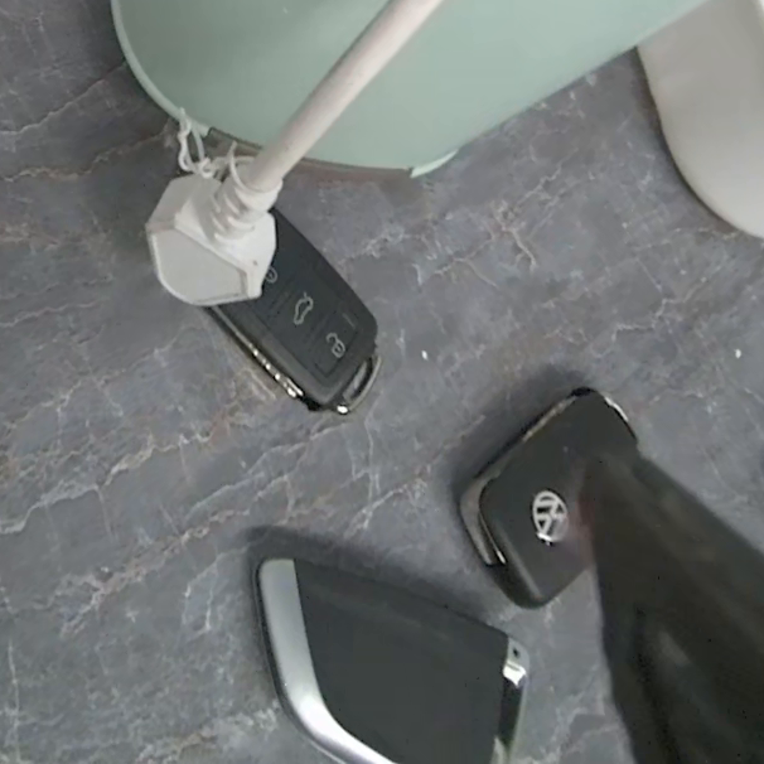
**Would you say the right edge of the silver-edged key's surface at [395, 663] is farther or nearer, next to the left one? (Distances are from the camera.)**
Farther.

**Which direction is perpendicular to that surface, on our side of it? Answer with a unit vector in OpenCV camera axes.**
(0.52, -0.16, -0.84)

